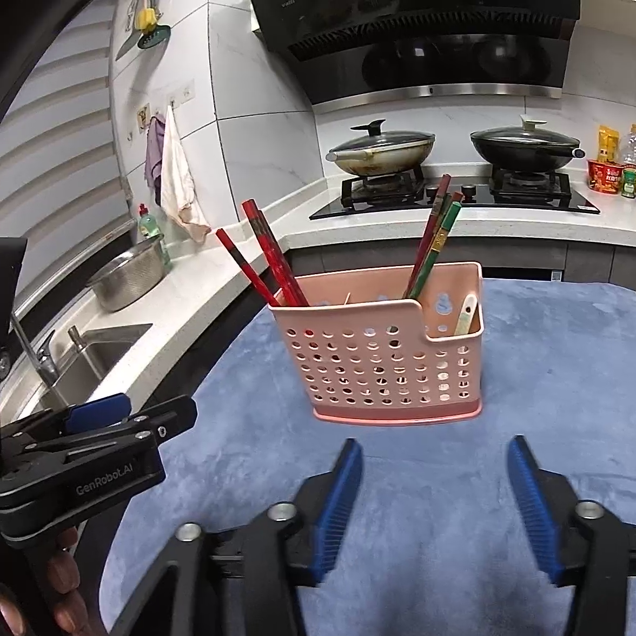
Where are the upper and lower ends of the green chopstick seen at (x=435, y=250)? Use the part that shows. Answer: (x=458, y=201) and (x=412, y=298)
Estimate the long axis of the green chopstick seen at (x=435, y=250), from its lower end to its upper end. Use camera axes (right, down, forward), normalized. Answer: [0.19, -0.79, -0.59]
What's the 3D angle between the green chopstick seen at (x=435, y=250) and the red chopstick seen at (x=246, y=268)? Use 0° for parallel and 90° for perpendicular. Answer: 48°
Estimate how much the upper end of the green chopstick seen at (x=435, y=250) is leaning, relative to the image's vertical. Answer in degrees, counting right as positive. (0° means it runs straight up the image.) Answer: 25
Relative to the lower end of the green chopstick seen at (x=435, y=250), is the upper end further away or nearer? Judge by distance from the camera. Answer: Nearer
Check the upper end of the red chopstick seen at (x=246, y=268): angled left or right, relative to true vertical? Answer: Left
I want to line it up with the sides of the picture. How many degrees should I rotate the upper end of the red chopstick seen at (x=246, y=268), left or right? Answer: Turn it right by 37°
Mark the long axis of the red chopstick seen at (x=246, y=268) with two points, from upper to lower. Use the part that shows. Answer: (x=217, y=229) and (x=277, y=307)
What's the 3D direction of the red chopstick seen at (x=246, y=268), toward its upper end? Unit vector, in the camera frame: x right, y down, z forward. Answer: [-0.59, -0.73, -0.34]
